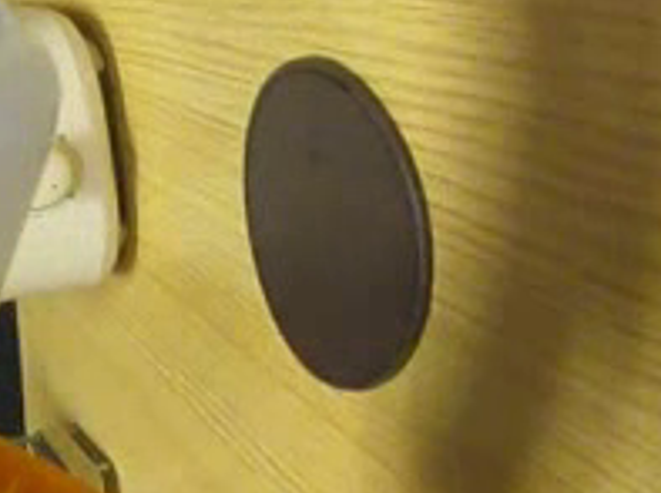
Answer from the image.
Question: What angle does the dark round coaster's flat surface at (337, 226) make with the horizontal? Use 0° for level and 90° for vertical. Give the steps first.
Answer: Normal (right, down, forward): (-0.80, 0.20, -0.56)
Up: (-0.81, 0.22, -0.55)
Result: 1 degree

